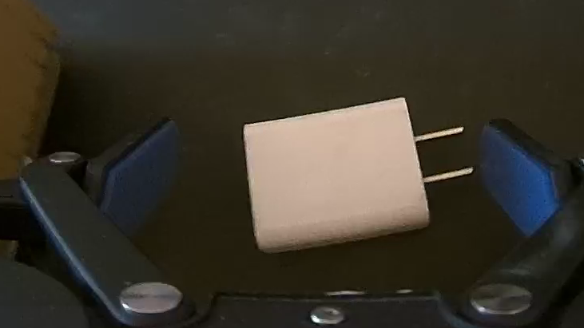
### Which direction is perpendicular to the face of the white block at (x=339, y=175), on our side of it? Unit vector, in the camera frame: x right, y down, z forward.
x=-0.16, y=-0.14, z=-0.98

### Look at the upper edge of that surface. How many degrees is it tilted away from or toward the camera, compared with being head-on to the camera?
away by 7 degrees

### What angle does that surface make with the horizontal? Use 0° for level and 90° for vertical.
6 degrees

